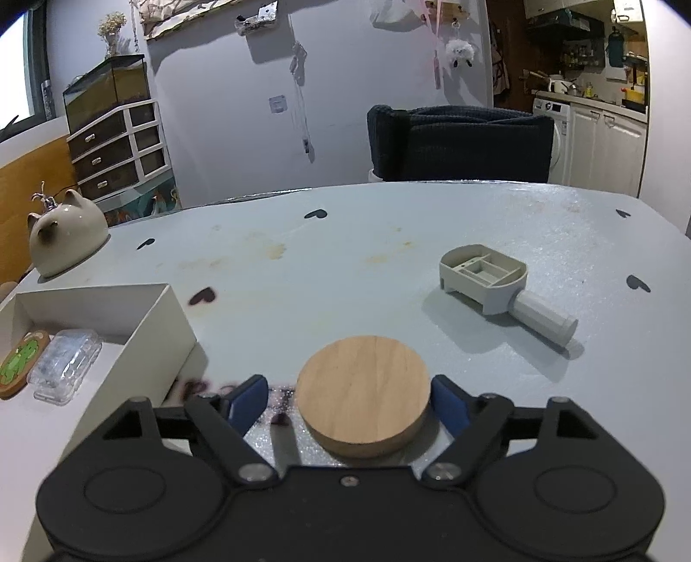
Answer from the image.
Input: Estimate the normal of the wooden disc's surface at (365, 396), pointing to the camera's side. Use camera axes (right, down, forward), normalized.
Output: x=-0.11, y=-0.79, z=-0.60
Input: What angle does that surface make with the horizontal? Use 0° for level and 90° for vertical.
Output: 3°
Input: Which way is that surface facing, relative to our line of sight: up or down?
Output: up
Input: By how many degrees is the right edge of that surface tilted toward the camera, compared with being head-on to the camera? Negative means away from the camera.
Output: 5
